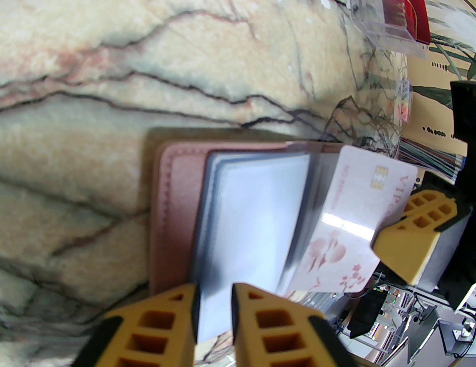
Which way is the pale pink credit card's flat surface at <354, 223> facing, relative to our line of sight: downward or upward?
Down
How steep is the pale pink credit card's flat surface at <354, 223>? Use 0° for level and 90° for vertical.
47°
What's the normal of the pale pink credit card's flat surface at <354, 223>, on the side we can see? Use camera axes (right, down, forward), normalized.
[-0.04, 0.35, -0.94]
